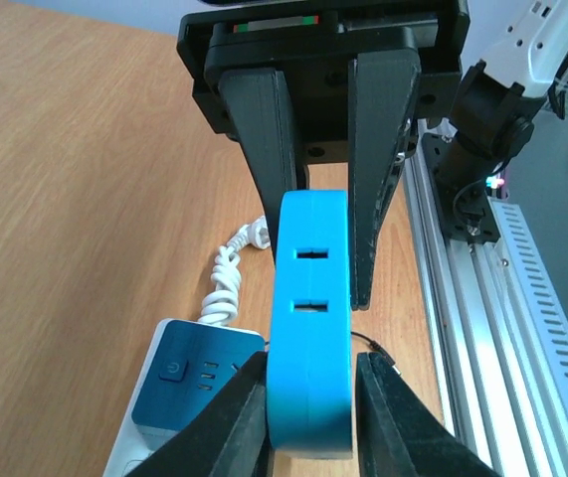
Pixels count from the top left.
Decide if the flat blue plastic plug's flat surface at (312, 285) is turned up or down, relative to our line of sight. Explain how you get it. Normal (right, down, forward): [-0.11, -0.54, -0.83]
Result: up
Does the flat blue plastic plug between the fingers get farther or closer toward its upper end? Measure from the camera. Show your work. Ends: upper (314, 189); lower (307, 457)
Axis, lower to upper (right, down, forward): [0.06, -0.86, 0.51]
Result: farther
